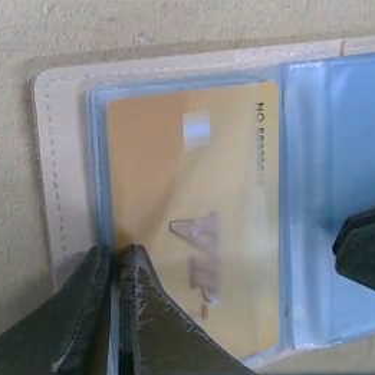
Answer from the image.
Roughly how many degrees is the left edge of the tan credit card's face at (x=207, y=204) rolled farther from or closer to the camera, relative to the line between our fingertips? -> closer to the camera by 21°
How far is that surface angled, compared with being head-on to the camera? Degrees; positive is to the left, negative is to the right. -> -28
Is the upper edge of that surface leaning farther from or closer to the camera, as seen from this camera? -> closer to the camera
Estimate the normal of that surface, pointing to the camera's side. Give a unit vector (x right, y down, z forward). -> (0.44, 0.16, -0.88)
